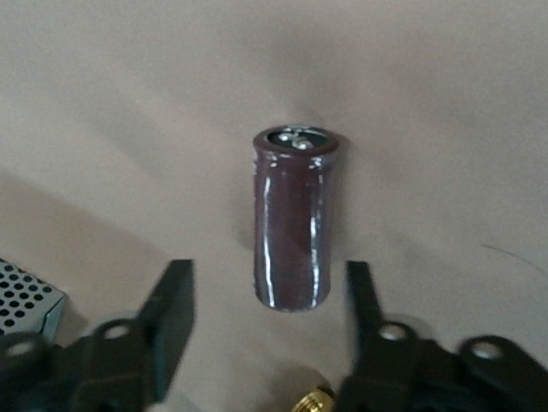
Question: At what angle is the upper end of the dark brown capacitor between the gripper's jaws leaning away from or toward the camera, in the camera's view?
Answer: toward the camera by 26°

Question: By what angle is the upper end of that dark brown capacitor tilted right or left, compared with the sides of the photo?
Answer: 0°

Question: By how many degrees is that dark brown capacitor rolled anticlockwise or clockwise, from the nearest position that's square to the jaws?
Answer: clockwise by 1°

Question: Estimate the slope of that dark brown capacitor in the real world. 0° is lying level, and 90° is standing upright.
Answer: 2°

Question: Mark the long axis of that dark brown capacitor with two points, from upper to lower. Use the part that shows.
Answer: 290,126 and 291,311

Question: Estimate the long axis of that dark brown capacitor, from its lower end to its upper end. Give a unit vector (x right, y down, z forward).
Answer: [-0.02, -0.91, -0.41]

